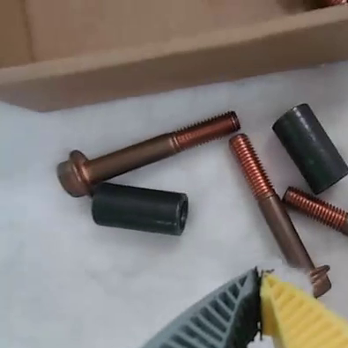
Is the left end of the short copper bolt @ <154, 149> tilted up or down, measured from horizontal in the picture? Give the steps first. Ends: left <60, 181>; right <238, 120>
Result: Down.
